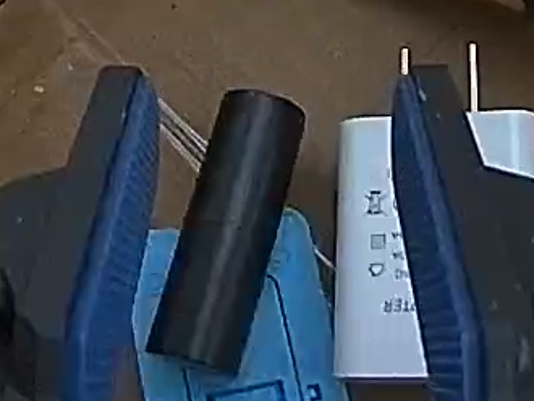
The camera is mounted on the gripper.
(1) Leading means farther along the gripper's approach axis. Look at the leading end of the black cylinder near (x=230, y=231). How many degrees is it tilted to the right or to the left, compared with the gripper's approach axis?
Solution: Right by 17°
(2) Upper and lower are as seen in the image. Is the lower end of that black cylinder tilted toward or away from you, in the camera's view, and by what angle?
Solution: Toward by 18°
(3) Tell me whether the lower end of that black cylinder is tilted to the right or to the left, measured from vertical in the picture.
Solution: Left
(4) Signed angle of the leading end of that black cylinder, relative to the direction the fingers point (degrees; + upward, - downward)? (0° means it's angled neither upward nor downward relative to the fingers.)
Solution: 34
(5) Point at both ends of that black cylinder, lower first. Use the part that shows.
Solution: (x=189, y=369) and (x=270, y=92)
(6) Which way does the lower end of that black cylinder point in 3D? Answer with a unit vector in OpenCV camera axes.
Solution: x=-0.25, y=0.91, z=-0.34
